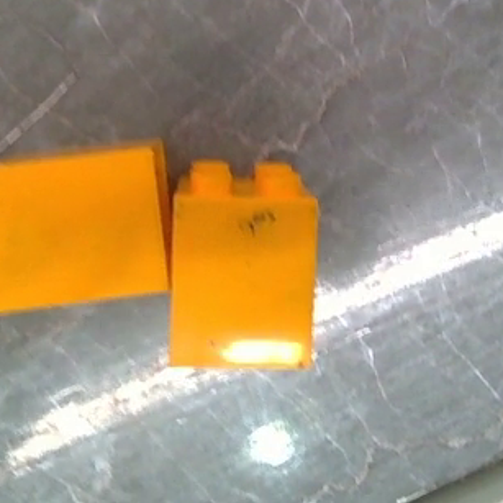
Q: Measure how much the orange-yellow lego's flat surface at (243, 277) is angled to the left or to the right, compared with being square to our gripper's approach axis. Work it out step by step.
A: Normal (right, down, forward): x=0.02, y=0.24, z=-0.97
Fingers: x=0.03, y=-0.60, z=0.80
Result: right by 4°
